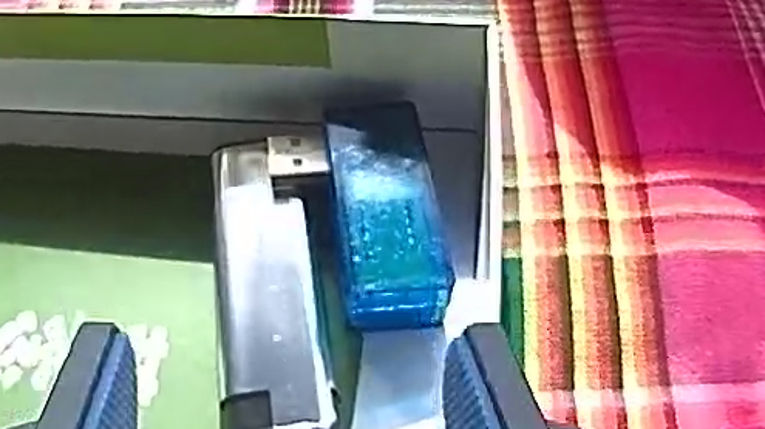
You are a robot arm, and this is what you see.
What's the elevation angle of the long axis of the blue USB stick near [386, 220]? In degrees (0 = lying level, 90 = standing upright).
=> 5 degrees
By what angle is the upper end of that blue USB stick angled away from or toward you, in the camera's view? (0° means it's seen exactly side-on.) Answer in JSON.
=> {"direction": "away", "degrees": 33}
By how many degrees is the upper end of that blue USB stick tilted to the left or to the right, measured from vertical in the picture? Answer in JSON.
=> {"direction": "left", "degrees": 12}
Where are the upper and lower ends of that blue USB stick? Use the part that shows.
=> [362, 107] and [409, 333]
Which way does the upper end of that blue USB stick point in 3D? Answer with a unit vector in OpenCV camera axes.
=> (-0.17, -0.82, 0.55)
